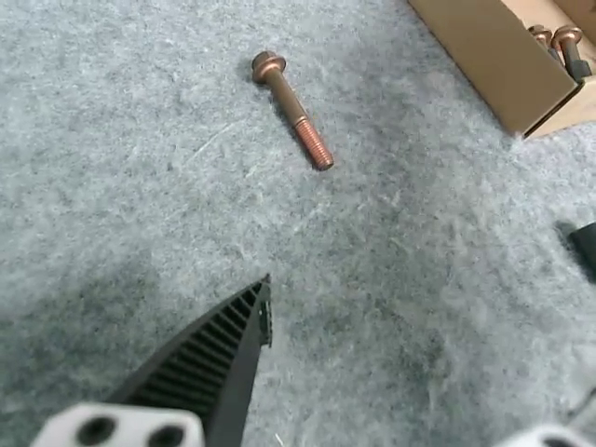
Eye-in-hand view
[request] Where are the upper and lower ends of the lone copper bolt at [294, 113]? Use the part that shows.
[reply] [258, 53] and [328, 168]
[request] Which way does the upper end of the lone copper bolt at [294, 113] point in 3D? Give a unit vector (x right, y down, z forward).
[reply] x=-0.46, y=-0.84, z=0.30
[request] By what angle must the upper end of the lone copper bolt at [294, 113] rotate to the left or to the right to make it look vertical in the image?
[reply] Turn it right by 31 deg
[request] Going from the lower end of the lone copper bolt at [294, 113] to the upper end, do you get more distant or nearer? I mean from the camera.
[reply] More distant
